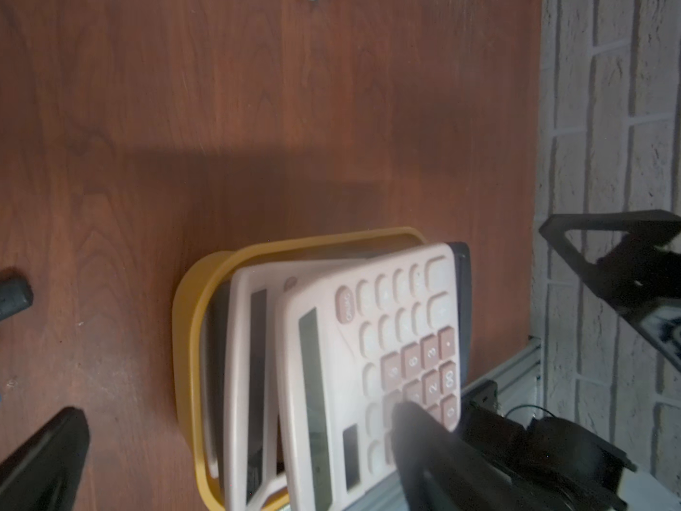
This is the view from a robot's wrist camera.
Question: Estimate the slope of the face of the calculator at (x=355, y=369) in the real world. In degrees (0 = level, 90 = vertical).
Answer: 3°

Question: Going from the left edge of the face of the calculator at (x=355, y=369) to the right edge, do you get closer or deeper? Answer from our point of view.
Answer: Deeper

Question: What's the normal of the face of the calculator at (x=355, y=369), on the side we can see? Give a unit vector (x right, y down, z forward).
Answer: (0.73, 0.06, -0.68)

